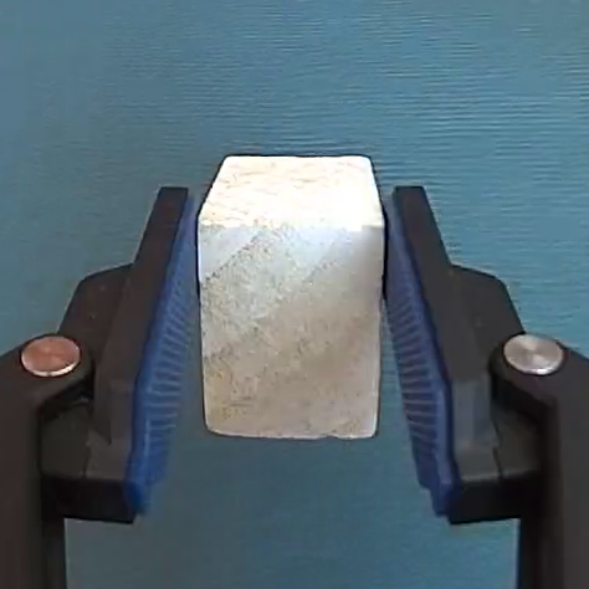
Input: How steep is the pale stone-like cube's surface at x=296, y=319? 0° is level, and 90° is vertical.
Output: 60°
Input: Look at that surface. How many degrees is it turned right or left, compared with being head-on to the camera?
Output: 3° left
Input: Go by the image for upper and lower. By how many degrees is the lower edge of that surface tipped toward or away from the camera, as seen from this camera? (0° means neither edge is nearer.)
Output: 29° away
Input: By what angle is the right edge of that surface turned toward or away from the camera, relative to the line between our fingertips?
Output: 4° toward
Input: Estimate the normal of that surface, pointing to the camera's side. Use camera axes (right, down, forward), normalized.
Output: x=-0.05, y=0.46, z=-0.89
